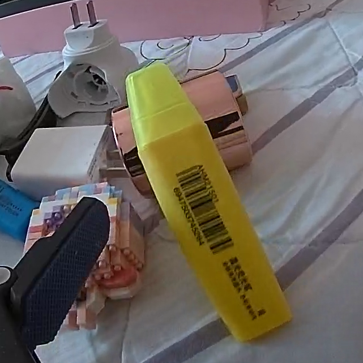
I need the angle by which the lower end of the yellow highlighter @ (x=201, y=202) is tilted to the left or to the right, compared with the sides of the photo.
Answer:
26 degrees right
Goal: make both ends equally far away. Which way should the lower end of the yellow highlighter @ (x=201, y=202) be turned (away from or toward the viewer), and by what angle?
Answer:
turn it 7 degrees away from the viewer
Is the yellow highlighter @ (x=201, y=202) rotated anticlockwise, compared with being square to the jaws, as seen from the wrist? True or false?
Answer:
true
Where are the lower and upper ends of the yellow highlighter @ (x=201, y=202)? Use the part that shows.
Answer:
(x=271, y=330) and (x=141, y=68)
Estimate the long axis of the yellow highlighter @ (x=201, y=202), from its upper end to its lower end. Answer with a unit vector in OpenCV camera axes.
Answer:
[0.41, 0.89, -0.18]
